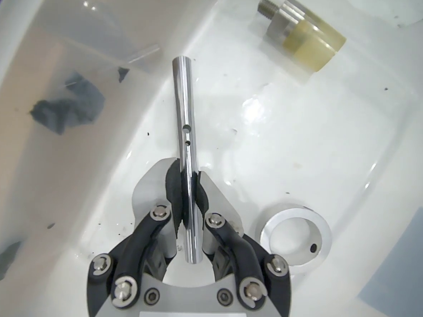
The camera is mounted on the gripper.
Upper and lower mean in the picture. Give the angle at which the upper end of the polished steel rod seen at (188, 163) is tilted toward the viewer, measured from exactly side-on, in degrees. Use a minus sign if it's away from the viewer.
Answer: 4
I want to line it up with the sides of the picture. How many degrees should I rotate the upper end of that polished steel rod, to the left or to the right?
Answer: Turn it 3° to the right
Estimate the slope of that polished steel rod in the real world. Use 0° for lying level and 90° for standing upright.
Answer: 2°
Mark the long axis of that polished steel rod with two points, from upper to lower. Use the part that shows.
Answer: (182, 56) and (194, 263)
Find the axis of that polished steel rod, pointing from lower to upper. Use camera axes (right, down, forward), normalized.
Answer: x=-0.05, y=-1.00, z=-0.03
